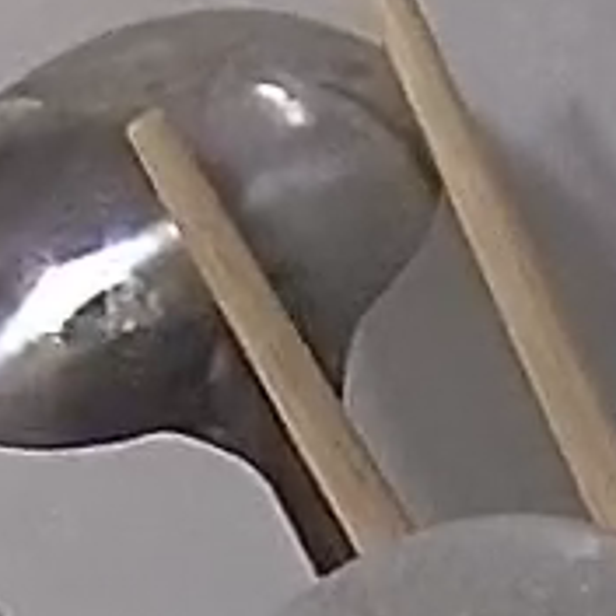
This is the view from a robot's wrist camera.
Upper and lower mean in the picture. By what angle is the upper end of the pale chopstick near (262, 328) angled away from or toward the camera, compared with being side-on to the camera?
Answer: away from the camera by 5°
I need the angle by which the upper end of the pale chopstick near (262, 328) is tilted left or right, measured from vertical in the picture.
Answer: left by 30°
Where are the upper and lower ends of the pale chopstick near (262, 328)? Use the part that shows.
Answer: (142, 112) and (388, 545)
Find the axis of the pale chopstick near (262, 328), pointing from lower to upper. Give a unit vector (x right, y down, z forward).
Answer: [-0.51, -0.86, 0.08]
